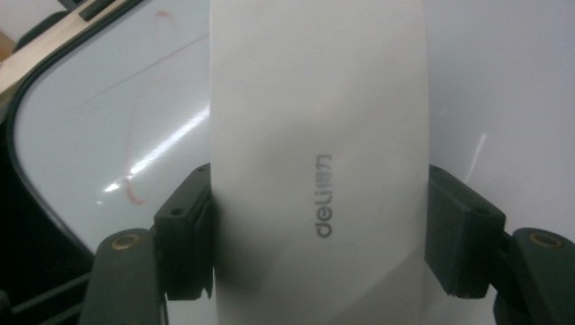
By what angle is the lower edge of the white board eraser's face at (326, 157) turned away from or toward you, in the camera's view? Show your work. Normal (right, down, forward): (0.02, 0.02, -1.00)
Result: 0 deg
